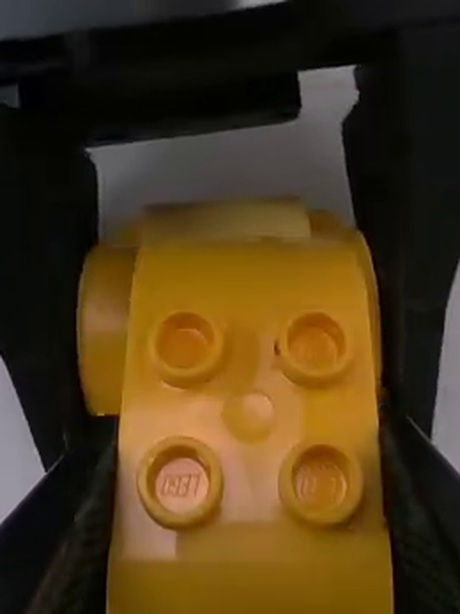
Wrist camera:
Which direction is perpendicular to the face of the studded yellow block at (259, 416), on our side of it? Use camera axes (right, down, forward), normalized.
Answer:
(-0.01, -0.42, -0.91)
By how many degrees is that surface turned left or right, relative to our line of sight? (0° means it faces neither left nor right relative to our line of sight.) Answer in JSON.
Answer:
{"direction": "right", "degrees": 2}
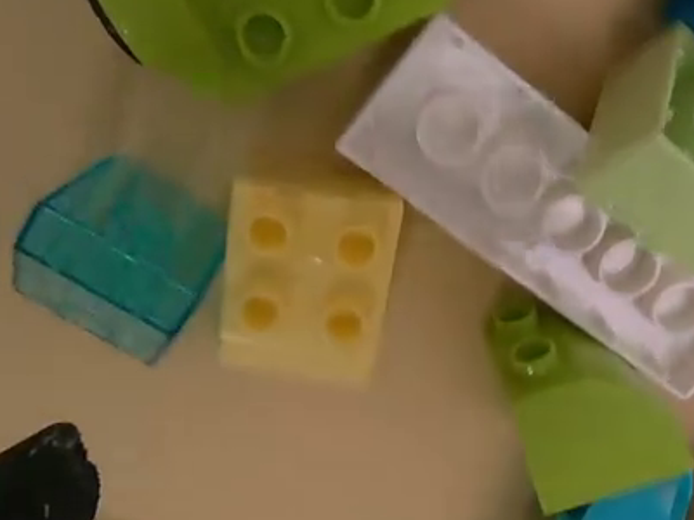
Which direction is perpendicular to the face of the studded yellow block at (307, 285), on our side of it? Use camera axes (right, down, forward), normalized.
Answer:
(-0.04, 0.35, -0.94)
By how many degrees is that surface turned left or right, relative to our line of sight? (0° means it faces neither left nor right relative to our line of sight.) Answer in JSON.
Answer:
{"direction": "left", "degrees": 6}
